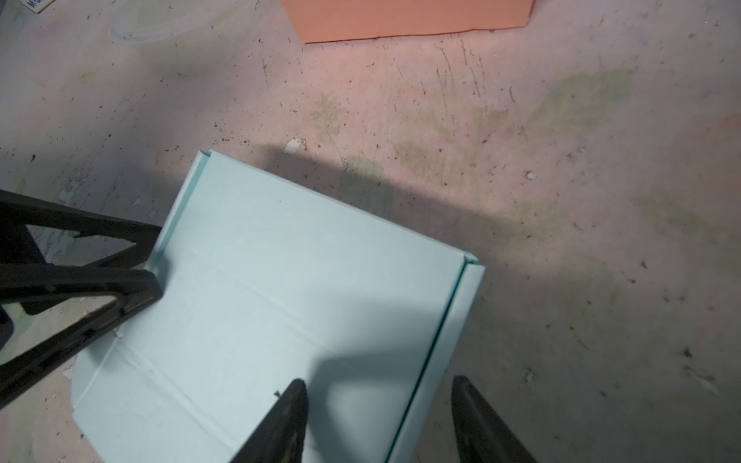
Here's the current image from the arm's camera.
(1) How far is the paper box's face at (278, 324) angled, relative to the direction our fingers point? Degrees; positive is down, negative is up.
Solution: -41
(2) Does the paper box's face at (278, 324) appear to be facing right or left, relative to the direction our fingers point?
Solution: left
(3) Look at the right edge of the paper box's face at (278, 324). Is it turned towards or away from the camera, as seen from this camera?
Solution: towards the camera
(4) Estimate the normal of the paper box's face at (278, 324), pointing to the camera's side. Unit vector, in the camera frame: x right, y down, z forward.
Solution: x=-0.31, y=-0.27, z=-0.91
